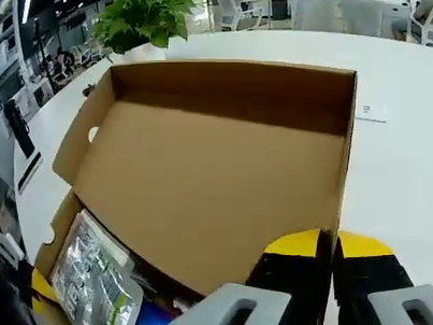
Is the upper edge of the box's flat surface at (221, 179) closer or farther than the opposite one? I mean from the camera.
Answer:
farther
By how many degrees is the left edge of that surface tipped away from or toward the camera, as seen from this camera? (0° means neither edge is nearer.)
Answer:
away from the camera by 25 degrees
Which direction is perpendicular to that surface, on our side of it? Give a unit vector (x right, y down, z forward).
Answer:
(-0.39, -0.50, -0.77)
